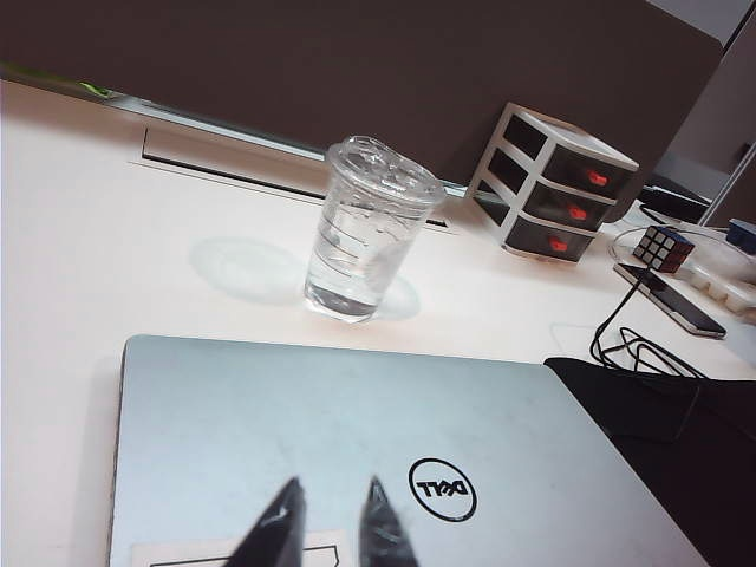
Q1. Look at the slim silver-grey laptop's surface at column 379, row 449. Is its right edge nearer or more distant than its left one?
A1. More distant.

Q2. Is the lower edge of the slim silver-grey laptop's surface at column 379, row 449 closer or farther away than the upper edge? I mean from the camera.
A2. Closer.

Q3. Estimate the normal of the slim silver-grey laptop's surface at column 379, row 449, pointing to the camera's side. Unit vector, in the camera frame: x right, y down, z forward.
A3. [0.35, -0.82, -0.46]

